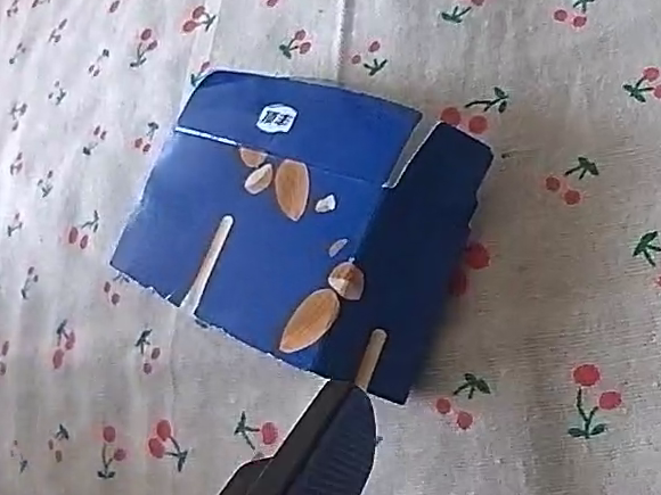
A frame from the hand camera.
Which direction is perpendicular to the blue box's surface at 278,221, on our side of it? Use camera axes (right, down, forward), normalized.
[-0.53, -0.35, -0.77]
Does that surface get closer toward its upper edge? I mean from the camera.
No
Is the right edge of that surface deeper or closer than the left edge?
Closer
